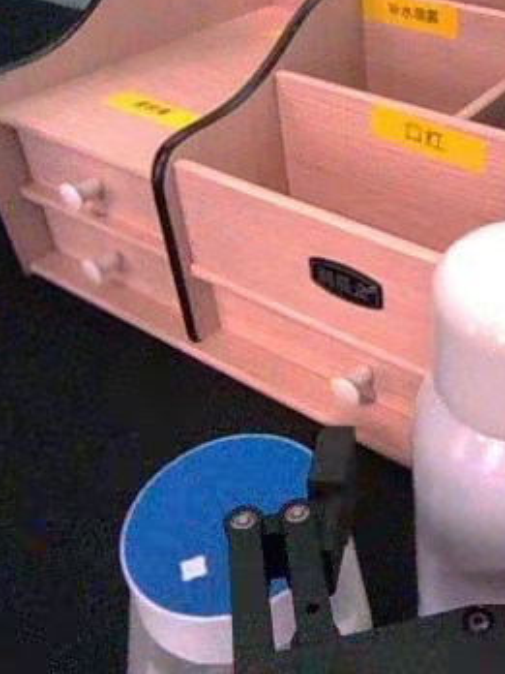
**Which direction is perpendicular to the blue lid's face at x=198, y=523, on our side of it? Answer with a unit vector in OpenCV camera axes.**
(-0.16, -0.75, -0.64)

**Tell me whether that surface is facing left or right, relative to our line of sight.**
Left.

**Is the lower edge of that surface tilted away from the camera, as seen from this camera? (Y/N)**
N

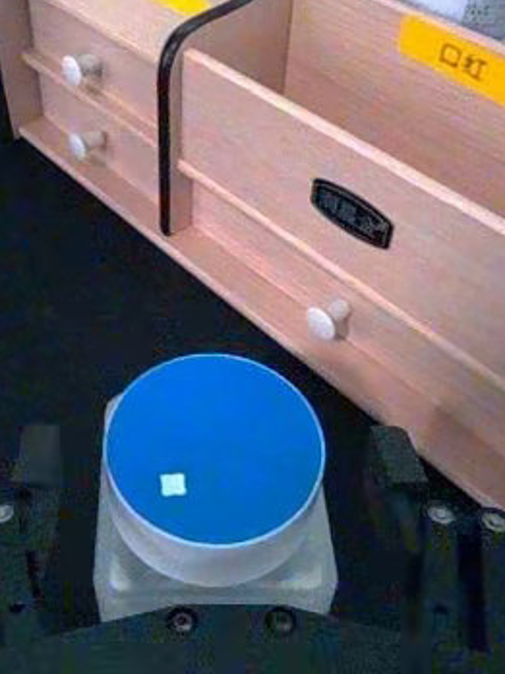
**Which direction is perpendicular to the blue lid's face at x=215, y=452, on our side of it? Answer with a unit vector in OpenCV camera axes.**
(0.04, -0.64, -0.77)

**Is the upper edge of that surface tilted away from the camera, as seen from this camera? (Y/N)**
Y

